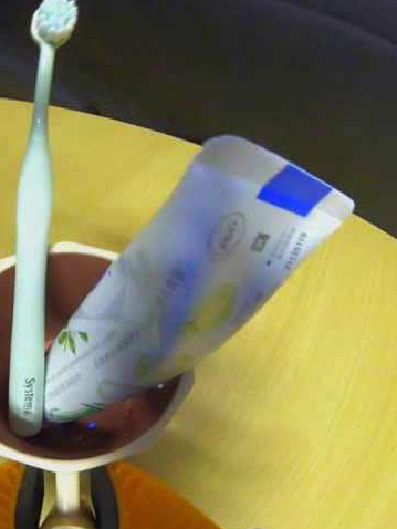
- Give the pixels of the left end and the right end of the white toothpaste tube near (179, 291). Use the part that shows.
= (40, 413) and (303, 159)
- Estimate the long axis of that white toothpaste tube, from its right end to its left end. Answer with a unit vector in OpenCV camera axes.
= x=-0.63, y=0.70, z=0.34
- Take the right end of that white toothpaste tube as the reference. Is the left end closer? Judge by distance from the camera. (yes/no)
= no
